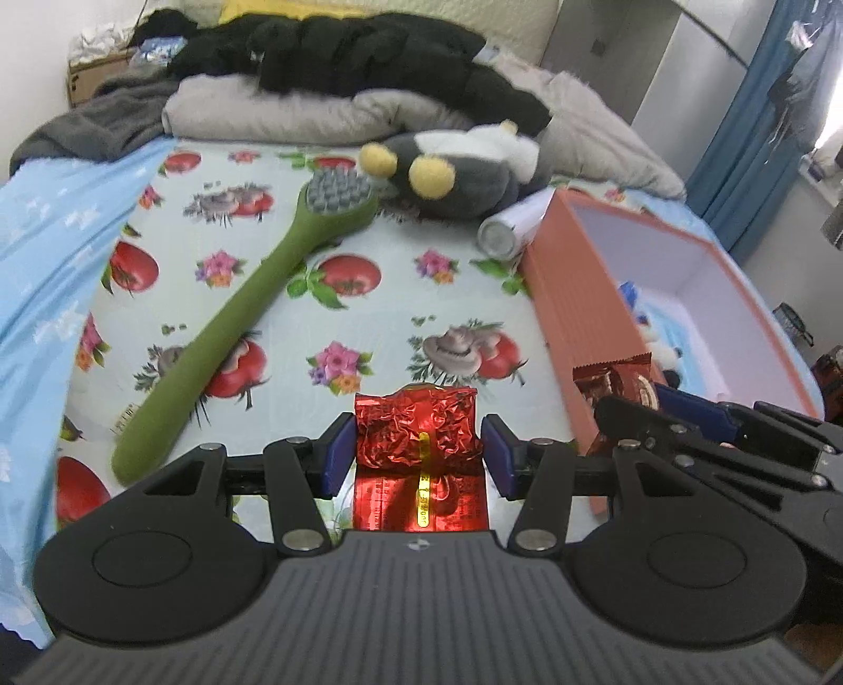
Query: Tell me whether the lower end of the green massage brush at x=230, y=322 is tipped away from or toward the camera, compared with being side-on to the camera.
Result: toward the camera
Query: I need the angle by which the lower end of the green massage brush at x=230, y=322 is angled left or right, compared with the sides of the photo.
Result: left by 38°
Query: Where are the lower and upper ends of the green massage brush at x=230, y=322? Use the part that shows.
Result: x=122, y=484 and x=363, y=175
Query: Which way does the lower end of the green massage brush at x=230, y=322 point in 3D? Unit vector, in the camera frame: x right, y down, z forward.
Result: x=-0.27, y=0.71, z=-0.65
